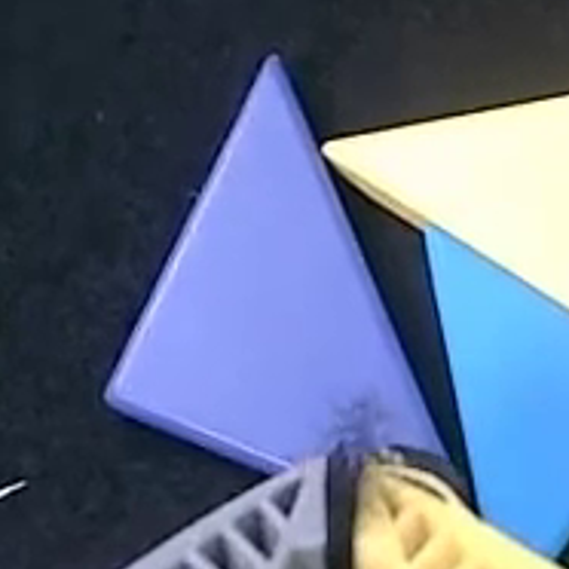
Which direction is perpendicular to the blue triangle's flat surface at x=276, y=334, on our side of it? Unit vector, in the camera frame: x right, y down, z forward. (-0.17, -0.33, -0.93)
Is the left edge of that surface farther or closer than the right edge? farther
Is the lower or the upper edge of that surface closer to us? lower
